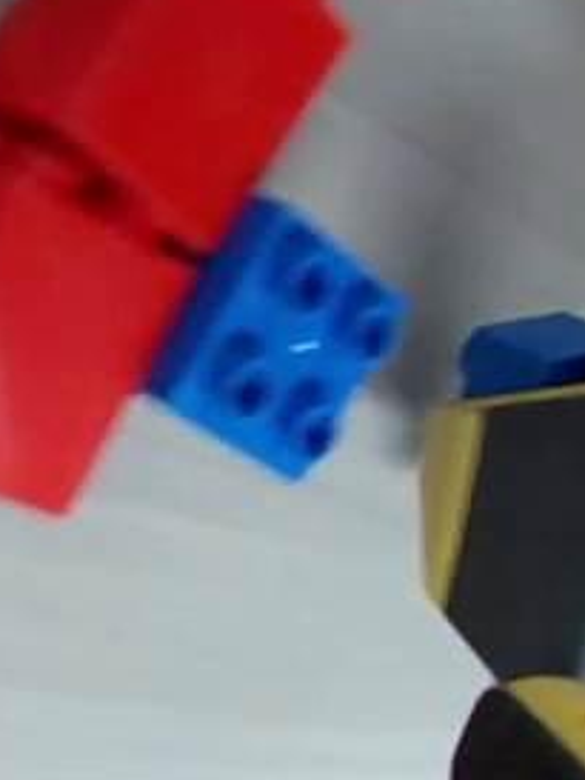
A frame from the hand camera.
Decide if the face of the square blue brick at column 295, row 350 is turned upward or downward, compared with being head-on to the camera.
downward

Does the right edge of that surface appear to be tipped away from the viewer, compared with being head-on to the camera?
yes

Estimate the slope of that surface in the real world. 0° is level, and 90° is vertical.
6°

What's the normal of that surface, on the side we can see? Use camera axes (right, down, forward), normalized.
[0.58, 0.40, -0.71]

